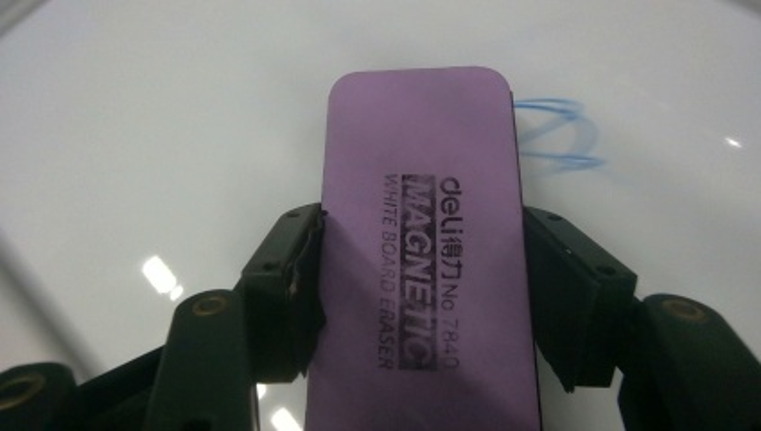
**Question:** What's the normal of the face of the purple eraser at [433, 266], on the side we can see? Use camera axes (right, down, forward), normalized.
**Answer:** [-0.10, -0.26, -0.96]

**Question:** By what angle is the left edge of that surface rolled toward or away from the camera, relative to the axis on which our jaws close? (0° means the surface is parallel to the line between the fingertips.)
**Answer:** 6 deg away

